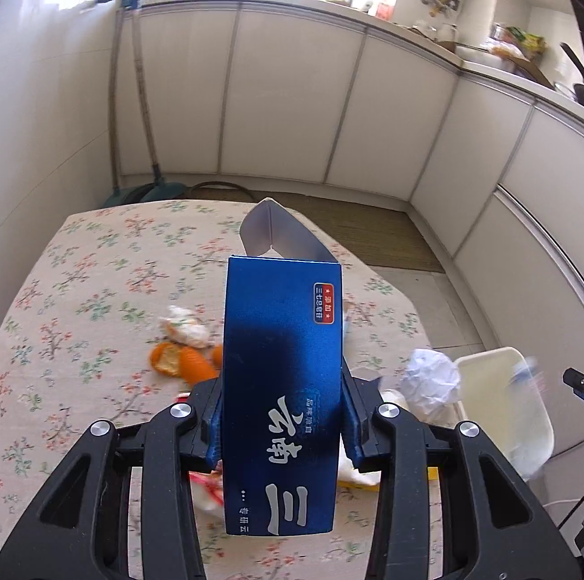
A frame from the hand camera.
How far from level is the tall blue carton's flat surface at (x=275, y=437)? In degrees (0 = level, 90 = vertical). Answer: 28°
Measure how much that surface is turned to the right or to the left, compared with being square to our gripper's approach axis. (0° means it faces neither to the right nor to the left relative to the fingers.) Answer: 6° to the right
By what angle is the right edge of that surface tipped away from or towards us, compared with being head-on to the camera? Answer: 4° away from us
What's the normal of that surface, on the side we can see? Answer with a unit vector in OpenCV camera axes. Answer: [0.12, -0.23, -0.97]
